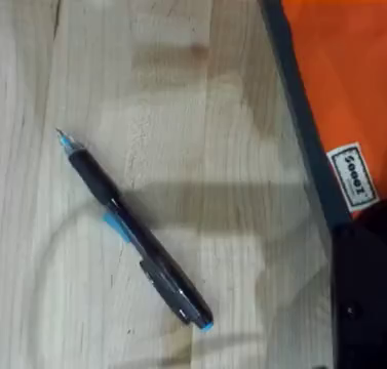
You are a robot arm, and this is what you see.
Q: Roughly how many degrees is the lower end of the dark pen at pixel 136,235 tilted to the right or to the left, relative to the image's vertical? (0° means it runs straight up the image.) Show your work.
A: Ends: lower 206,331; upper 58,129
Result: right by 36°
